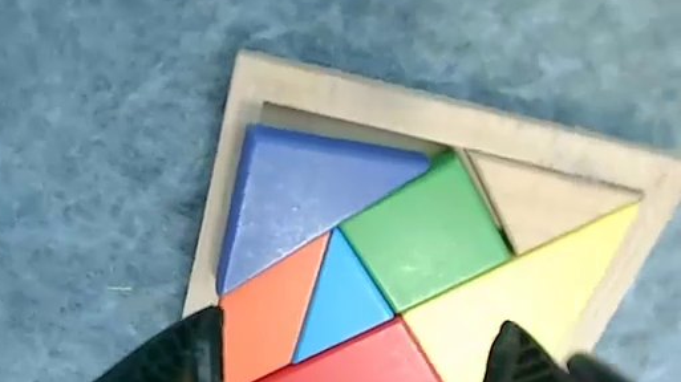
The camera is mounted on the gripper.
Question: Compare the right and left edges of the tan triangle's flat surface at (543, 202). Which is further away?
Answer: Right.

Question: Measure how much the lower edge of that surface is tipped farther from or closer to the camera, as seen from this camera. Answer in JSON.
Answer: {"direction": "farther", "degrees": 25}

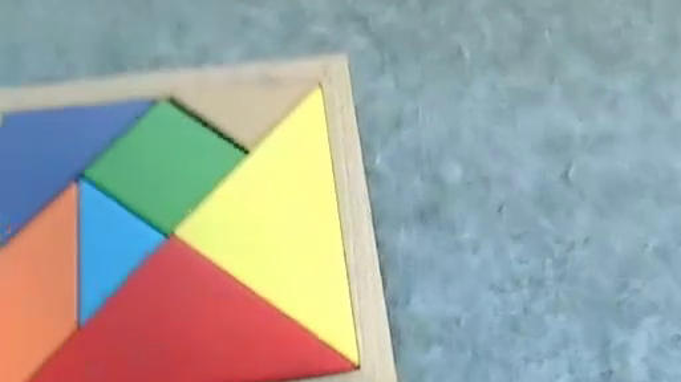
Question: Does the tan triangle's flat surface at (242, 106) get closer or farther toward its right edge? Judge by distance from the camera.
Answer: Closer.

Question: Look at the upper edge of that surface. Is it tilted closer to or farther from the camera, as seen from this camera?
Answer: Farther.

